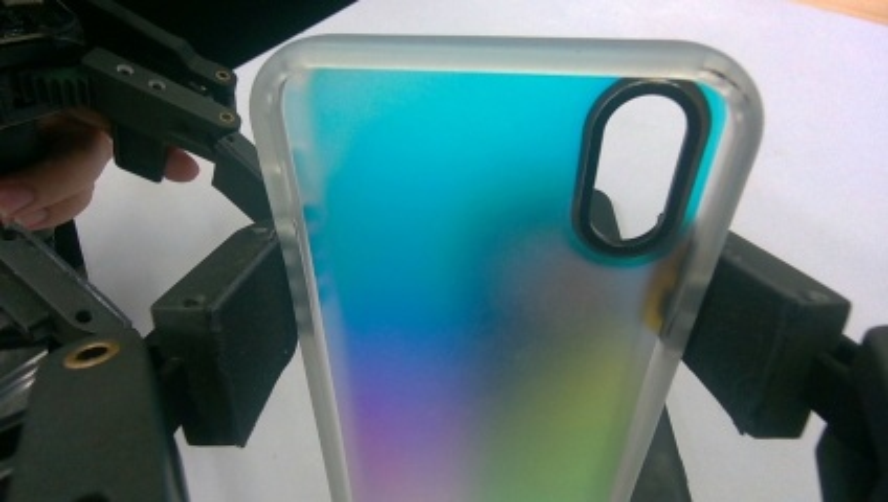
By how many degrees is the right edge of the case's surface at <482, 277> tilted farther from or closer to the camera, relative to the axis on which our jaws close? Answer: 4° closer to the camera
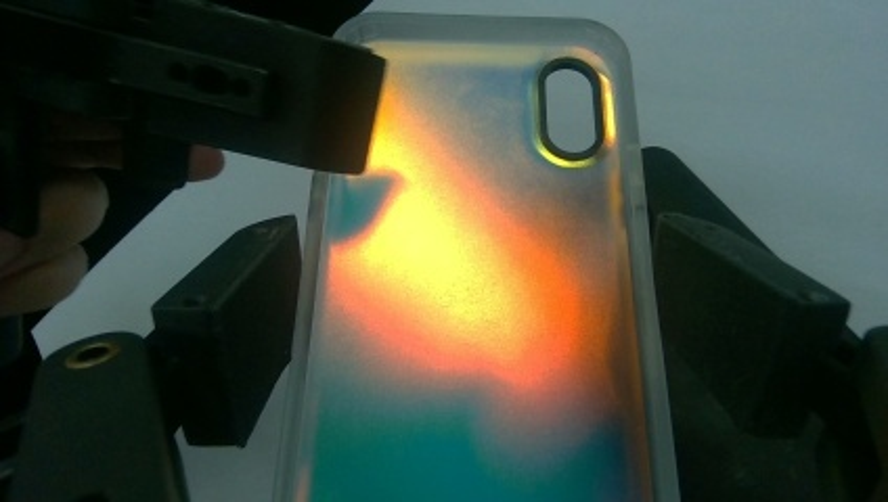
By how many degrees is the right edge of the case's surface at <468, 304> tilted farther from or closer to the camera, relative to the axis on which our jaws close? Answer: 2° closer to the camera
